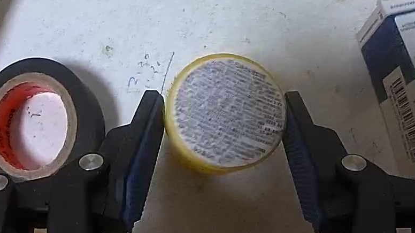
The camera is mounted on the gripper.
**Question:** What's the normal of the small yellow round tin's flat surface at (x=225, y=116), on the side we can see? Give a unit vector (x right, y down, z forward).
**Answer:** [0.04, -0.20, -0.98]

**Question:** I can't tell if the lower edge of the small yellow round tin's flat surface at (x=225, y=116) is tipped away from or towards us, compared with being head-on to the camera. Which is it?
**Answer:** Towards us

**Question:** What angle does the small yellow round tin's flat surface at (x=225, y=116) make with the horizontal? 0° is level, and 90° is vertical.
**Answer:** 5 degrees

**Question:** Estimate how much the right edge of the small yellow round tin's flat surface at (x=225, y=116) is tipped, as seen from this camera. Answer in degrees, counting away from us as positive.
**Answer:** 6

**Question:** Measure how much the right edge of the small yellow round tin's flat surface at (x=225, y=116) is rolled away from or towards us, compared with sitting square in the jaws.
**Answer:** 4 degrees away from us

